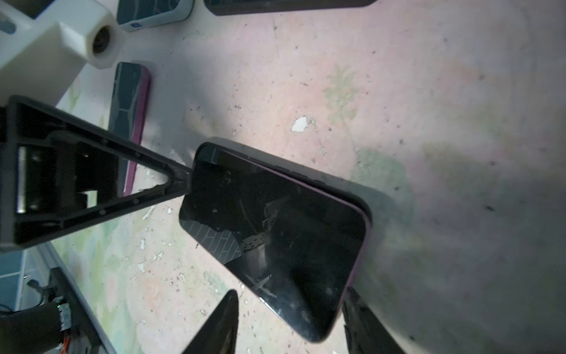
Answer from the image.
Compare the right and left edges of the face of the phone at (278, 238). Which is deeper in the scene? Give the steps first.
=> Normal (right, down, forward): [-0.51, -0.06, -0.86]
Result: left
